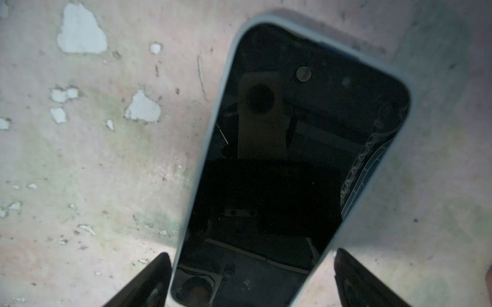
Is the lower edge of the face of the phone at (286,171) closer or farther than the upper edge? Farther.
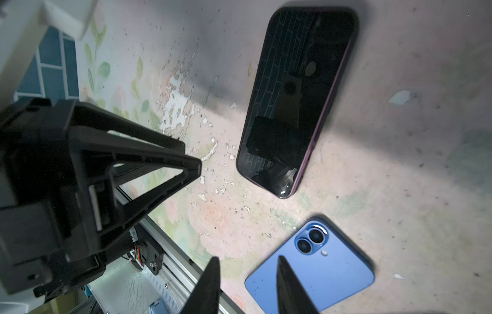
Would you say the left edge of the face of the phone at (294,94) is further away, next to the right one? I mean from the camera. Yes.
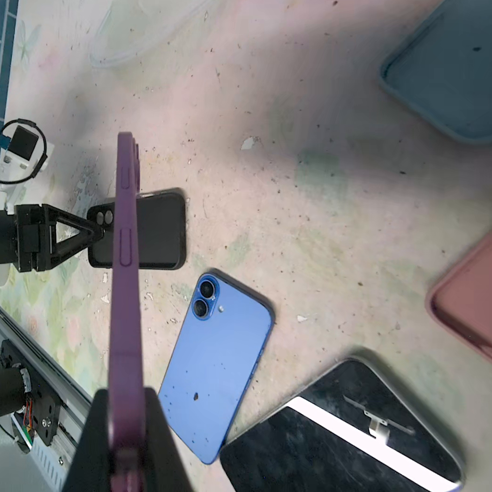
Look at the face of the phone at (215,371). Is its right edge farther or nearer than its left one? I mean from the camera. Nearer.
